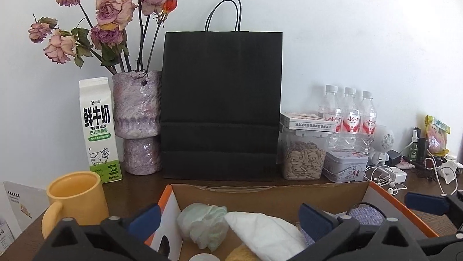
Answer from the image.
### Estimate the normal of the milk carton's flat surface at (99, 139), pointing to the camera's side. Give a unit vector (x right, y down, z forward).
(0.63, 0.16, -0.76)

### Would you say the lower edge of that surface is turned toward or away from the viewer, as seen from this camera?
Away.

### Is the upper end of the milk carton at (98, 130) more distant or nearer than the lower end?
Nearer.

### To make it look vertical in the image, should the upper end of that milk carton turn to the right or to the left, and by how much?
Turn it right by 8°.

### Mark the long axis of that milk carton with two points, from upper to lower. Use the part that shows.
(93, 77) and (108, 182)

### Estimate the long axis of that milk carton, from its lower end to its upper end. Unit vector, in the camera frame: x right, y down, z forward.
(-0.02, -0.98, -0.21)

